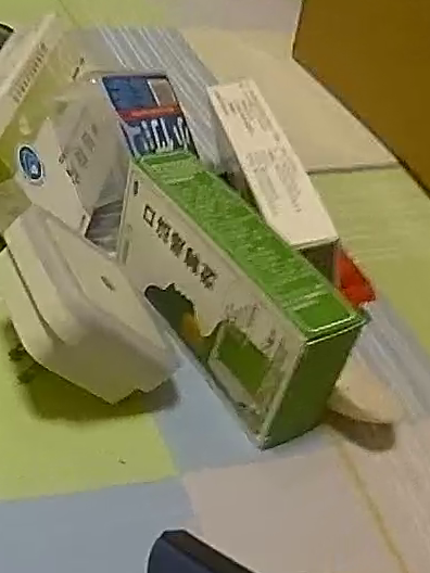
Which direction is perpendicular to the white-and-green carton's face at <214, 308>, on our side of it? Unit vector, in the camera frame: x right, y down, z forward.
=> x=-0.77, y=0.20, z=-0.60
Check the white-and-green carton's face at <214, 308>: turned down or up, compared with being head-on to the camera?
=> Down
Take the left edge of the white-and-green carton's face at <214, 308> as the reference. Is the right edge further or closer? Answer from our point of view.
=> Closer
